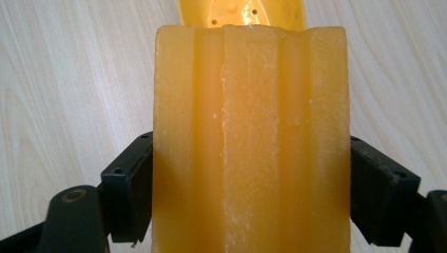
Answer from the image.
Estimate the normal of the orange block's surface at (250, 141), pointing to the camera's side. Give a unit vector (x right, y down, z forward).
(-0.02, -0.04, -1.00)
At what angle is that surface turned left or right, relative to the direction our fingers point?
Left by 2°
